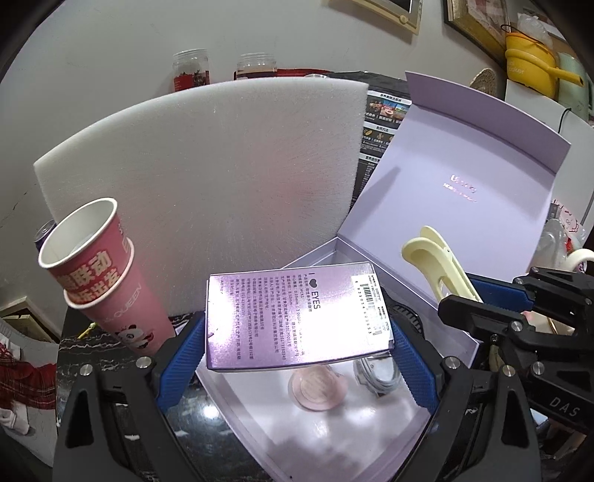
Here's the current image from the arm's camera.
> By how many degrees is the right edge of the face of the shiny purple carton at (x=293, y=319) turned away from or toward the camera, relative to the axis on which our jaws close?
1 degree away
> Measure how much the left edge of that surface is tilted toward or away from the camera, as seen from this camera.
2 degrees toward
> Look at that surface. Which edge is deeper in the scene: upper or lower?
Upper
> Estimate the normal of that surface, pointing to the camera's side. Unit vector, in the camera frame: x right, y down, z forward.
x=0.04, y=-0.56, z=-0.83
